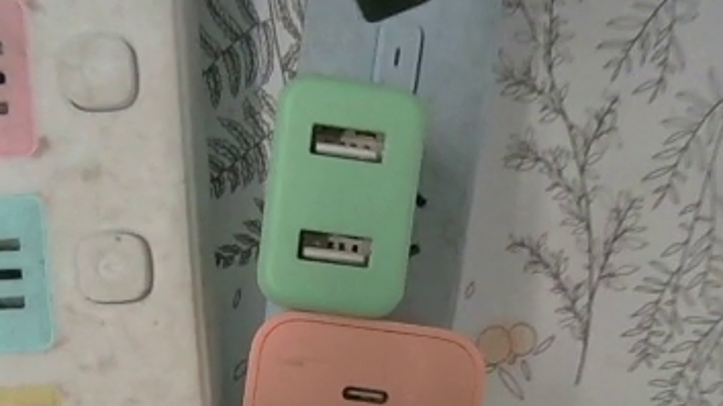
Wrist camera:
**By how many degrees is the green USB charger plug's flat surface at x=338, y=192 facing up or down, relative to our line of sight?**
up by 4 degrees

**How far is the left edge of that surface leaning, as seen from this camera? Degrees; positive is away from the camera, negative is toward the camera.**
-3

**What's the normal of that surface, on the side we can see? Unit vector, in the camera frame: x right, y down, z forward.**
x=0.07, y=-0.06, z=-1.00

